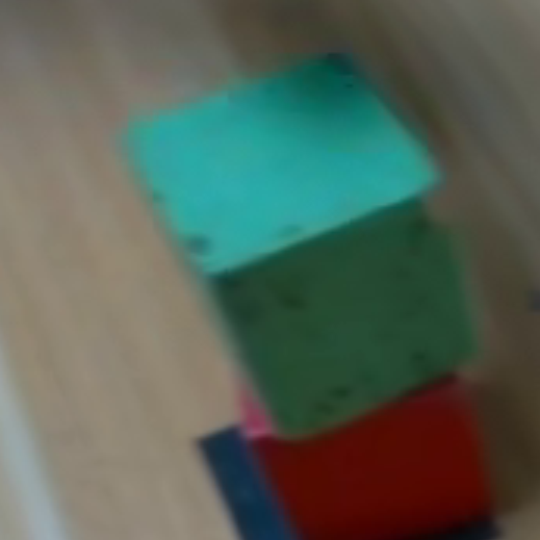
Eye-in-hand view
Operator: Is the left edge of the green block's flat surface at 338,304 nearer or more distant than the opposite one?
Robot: nearer
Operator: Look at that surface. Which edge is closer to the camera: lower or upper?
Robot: the upper edge
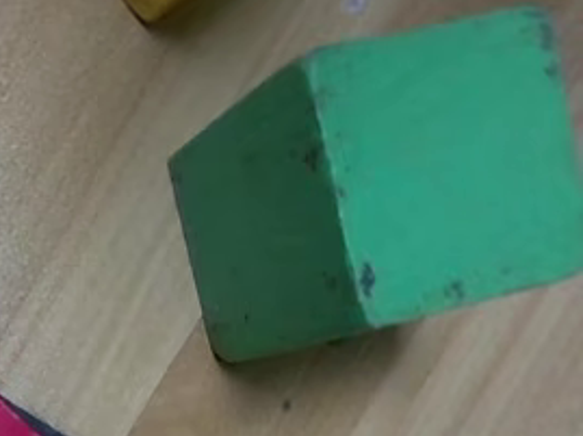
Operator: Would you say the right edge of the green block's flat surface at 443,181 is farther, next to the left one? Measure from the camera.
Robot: yes
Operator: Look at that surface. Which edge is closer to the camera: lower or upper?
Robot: the lower edge
